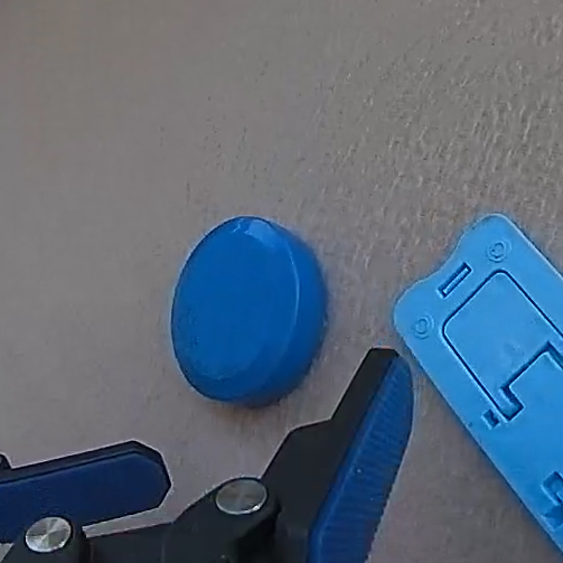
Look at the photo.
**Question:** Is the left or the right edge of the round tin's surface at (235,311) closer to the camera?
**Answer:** the right edge

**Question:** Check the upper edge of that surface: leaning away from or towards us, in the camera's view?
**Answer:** away from us

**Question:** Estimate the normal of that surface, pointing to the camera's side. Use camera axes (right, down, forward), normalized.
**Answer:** x=-0.64, y=-0.24, z=-0.73

